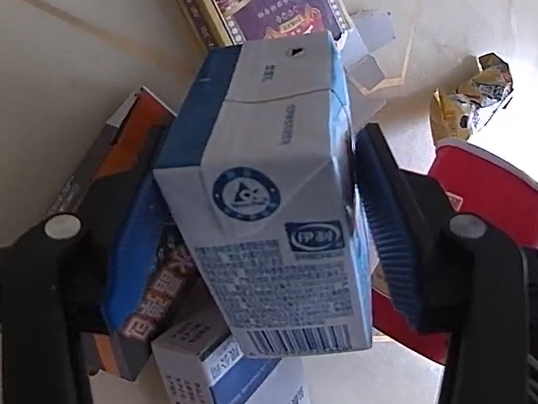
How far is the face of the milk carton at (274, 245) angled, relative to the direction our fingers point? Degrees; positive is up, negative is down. -5
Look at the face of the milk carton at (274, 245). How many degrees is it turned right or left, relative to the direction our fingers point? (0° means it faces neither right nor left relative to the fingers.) Left by 7 deg
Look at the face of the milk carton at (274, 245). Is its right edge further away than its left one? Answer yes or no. No
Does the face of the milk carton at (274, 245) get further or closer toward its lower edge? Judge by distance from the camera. Further
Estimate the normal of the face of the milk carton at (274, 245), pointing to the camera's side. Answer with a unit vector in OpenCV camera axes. [-0.11, 0.66, -0.74]
